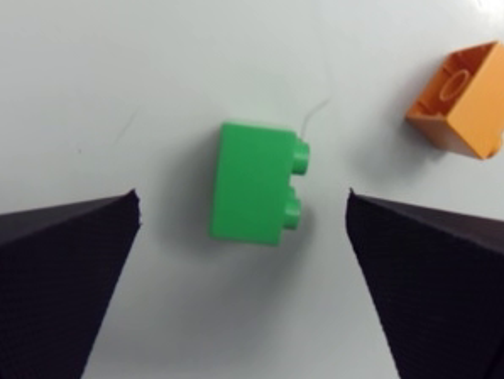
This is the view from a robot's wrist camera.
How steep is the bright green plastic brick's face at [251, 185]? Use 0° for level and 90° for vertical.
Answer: 2 deg
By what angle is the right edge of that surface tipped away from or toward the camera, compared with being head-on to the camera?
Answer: 1 deg away from the camera
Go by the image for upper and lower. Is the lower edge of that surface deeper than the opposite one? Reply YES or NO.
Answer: YES
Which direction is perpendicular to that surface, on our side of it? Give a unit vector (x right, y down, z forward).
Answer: x=0.02, y=0.20, z=-0.98
